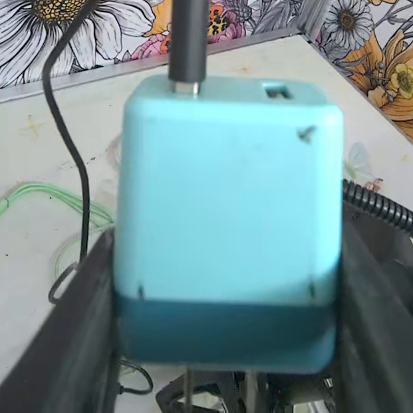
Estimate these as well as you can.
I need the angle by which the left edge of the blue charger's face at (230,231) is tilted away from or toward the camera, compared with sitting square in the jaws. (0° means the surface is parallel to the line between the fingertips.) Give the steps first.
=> Normal (right, down, forward): [-0.05, 0.40, -0.91]
Line between the fingertips: [1.00, 0.00, -0.03]
Result: 1 degree away from the camera
